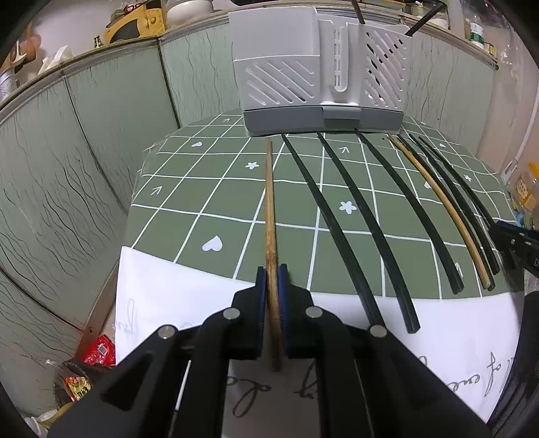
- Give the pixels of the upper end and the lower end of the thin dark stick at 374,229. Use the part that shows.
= 317,132 and 414,332
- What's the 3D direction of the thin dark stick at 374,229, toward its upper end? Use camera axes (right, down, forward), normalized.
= x=-0.08, y=-0.73, z=0.68
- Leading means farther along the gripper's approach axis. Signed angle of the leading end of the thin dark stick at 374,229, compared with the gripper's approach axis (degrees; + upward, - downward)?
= 33
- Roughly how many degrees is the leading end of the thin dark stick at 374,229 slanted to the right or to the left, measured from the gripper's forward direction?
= left by 6°
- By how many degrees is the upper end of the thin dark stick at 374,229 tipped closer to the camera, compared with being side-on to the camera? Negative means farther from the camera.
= -43
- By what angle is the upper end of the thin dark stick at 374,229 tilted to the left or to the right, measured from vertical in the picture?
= left by 26°
